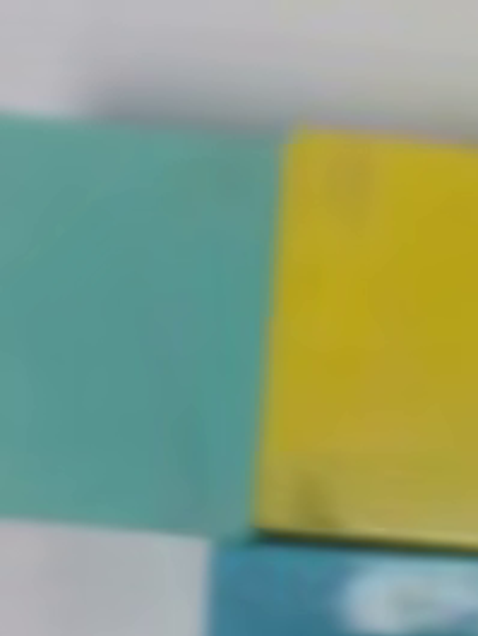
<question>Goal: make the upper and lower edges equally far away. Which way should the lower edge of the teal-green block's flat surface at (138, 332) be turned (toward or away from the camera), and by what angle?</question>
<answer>Turn it away from the camera by 7°</answer>
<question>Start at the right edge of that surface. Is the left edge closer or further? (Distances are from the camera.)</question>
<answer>Further</answer>
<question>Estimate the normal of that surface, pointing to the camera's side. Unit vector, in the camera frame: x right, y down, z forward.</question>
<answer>(-0.31, -0.12, -0.94)</answer>
